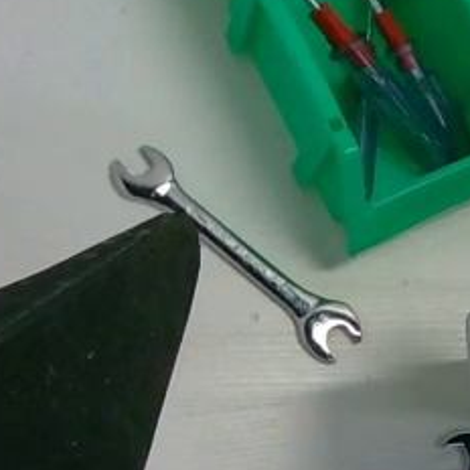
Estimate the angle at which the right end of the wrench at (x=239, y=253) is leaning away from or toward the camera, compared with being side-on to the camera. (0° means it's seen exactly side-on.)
4° toward the camera

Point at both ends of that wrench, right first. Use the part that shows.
(x=353, y=349) and (x=122, y=152)

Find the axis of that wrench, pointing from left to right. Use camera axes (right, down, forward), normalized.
[0.75, 0.66, -0.08]

